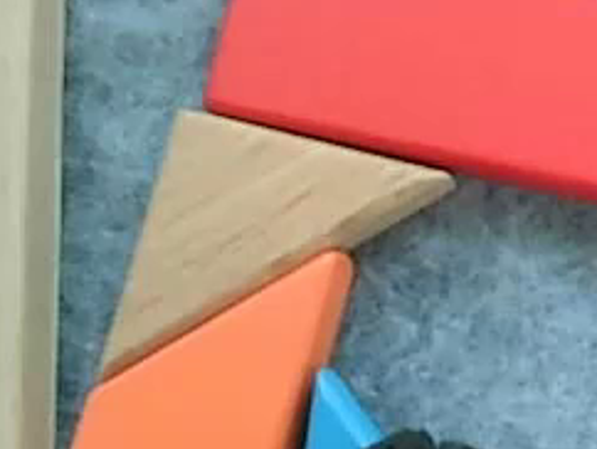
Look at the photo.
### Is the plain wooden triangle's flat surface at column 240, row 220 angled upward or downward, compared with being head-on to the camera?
up

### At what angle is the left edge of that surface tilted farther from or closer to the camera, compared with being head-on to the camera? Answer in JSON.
{"direction": "farther", "degrees": 19}

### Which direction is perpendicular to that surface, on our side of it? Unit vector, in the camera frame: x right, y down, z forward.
[-0.28, -0.18, -0.94]

